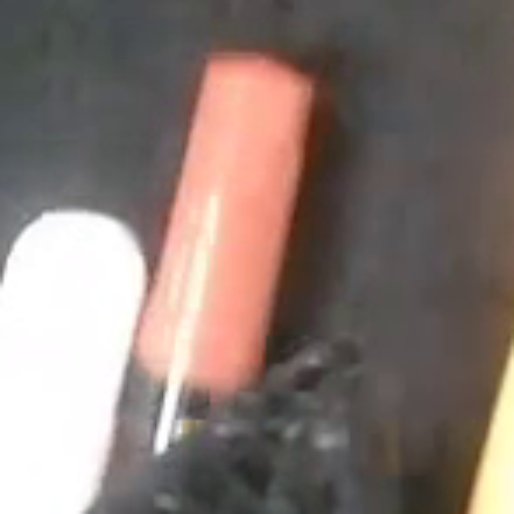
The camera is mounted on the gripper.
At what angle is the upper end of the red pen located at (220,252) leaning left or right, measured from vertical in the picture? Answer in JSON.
{"direction": "right", "degrees": 14}

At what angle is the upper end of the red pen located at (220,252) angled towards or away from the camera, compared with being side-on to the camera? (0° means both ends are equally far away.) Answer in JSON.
{"direction": "towards", "degrees": 10}

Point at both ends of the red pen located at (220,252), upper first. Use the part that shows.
(270,57) and (168,452)

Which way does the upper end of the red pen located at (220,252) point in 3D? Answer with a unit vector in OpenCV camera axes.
x=0.24, y=-0.96, z=-0.17

